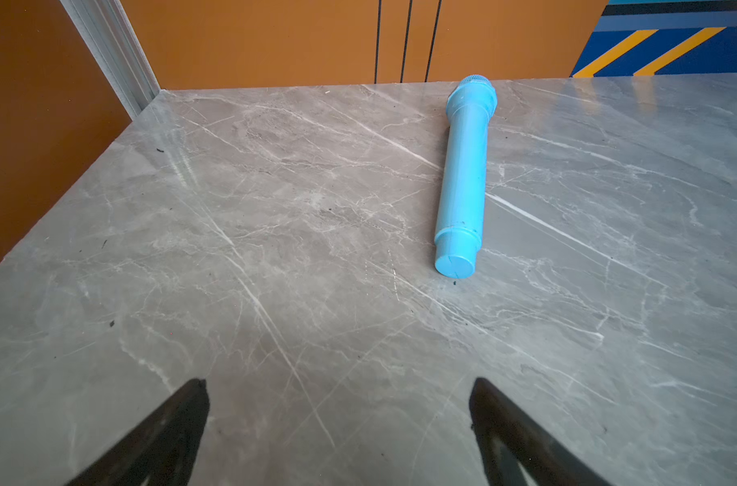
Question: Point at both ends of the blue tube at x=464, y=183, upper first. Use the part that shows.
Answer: x=475, y=74 and x=453, y=278

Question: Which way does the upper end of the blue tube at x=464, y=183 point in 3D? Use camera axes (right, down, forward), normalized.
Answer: [0.27, -0.78, 0.57]

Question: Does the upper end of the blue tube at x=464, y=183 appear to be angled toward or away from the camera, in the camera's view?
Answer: away

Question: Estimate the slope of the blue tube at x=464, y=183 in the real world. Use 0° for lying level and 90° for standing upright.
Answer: 4 degrees

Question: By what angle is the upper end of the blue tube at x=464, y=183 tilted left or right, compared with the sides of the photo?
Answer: right by 6 degrees

